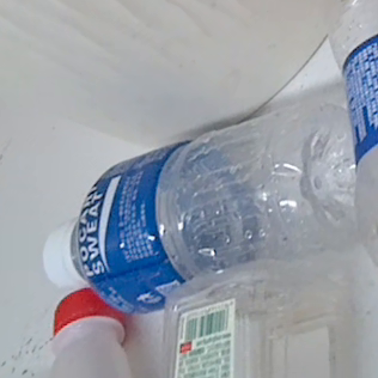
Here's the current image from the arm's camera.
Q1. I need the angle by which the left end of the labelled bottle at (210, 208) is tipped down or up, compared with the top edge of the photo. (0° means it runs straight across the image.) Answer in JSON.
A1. {"direction": "down", "degrees": 19}

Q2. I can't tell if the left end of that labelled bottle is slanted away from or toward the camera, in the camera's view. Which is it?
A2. away

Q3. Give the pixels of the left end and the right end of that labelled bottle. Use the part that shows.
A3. (45, 266) and (359, 156)

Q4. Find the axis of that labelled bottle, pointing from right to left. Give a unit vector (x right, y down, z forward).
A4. [-0.76, 0.24, 0.61]

